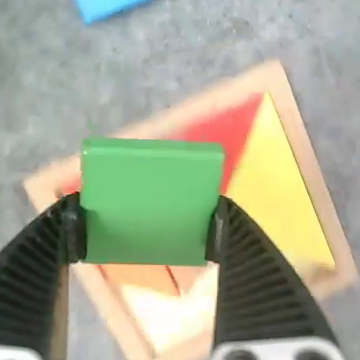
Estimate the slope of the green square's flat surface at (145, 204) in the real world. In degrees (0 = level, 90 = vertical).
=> 8°.
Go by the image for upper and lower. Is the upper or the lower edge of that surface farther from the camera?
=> Lower.
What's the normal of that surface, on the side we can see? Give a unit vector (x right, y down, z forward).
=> [0.11, 0.40, -0.91]
